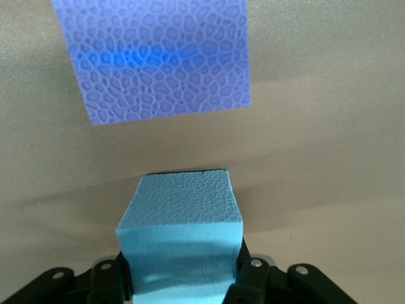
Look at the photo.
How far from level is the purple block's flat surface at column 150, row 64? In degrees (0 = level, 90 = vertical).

3 degrees

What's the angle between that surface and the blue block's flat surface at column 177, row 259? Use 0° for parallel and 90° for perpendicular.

14 degrees

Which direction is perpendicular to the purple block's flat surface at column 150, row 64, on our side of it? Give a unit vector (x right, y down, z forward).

(0.07, 0.43, -0.90)

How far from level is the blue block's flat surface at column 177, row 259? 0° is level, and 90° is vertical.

13 degrees

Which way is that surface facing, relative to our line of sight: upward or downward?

downward

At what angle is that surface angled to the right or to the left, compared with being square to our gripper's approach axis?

to the right by 1 degree

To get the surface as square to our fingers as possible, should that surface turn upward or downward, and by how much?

turn it upward by 5 degrees

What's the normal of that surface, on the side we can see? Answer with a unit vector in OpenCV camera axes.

(0.01, 0.20, -0.98)

